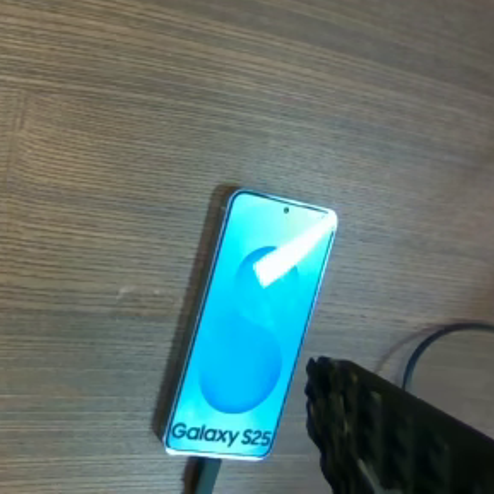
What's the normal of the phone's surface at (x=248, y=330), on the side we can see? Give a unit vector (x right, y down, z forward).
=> x=0.53, y=0.22, z=-0.82
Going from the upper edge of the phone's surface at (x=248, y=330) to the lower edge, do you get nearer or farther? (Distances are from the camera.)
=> farther
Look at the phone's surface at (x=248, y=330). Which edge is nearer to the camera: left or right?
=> left
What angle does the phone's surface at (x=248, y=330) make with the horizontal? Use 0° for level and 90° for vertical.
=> 2 degrees
